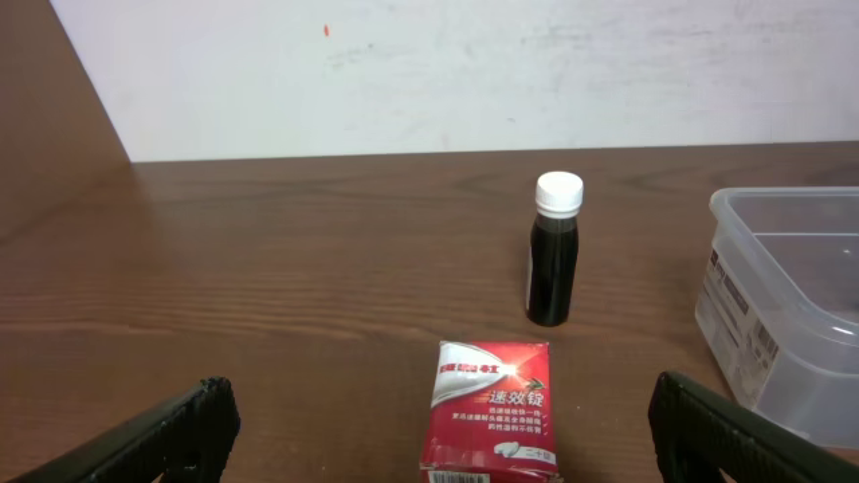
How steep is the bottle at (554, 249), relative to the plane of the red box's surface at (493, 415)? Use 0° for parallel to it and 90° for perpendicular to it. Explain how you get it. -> Ends: upper (561, 172); lower (546, 326)
Axis, lower to upper (right, down, forward): [-0.07, -0.85, -0.53]
Other normal: [-0.08, -0.81, -0.58]
Result: 86 deg
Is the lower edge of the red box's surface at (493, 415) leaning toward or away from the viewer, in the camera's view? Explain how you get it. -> Normal (right, down, forward): [-0.08, -0.81, -0.58]
Result: toward
